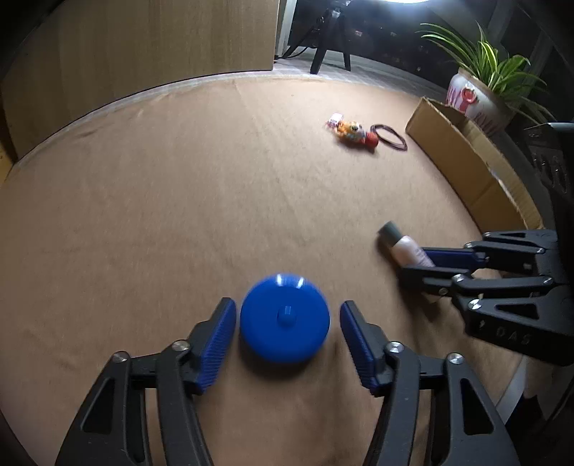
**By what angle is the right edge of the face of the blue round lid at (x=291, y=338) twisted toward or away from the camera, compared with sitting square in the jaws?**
5 degrees away from the camera

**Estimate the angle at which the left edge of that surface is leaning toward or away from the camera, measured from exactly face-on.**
7 degrees toward the camera

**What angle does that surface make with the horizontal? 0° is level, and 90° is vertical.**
5 degrees

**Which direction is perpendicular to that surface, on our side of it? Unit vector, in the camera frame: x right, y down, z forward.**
x=0.10, y=-0.43, z=-0.90

